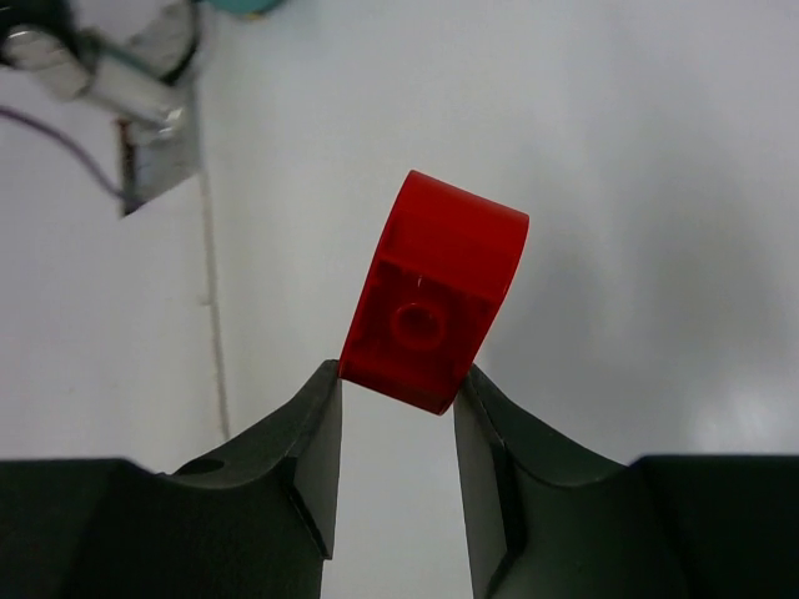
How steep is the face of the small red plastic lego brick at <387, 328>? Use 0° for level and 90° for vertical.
38°
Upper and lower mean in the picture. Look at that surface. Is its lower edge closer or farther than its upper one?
farther
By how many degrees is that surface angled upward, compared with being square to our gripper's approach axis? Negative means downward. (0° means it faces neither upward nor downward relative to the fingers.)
22
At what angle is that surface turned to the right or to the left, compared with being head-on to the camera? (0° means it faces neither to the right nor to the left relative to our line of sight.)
15° left
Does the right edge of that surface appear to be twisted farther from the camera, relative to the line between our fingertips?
no
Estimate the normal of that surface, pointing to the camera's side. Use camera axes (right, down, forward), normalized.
[-0.20, 0.44, -0.88]
